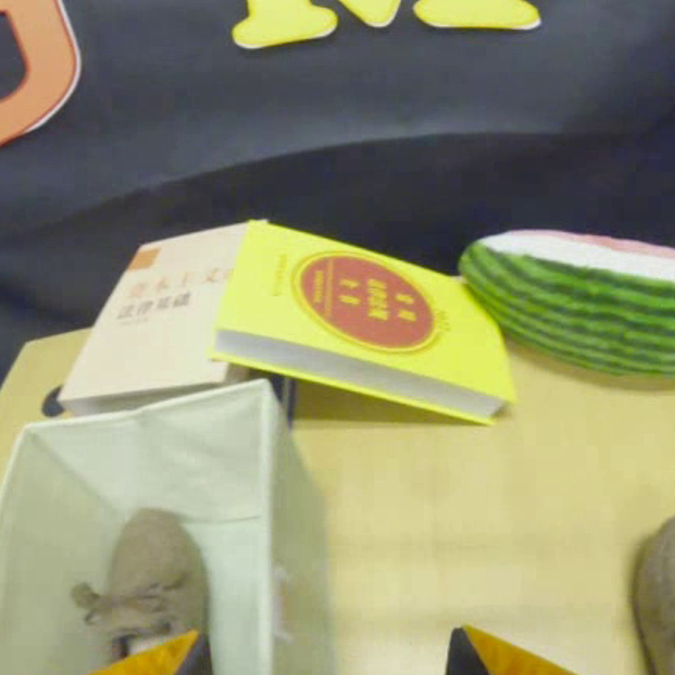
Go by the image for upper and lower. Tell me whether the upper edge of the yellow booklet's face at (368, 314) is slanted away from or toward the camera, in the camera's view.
Away.
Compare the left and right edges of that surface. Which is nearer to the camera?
Left.
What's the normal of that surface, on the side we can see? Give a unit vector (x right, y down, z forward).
[0.35, -0.67, -0.66]
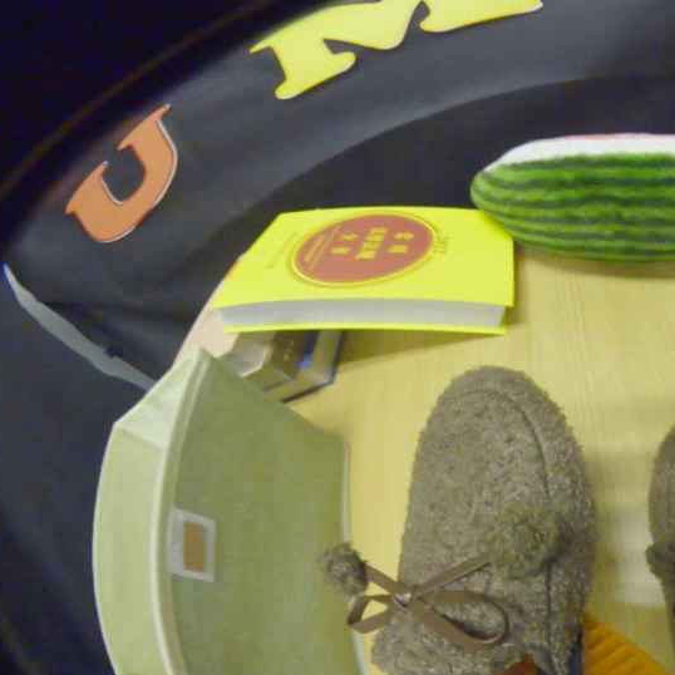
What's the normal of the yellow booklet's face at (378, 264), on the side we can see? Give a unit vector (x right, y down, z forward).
[-0.15, -0.65, -0.75]
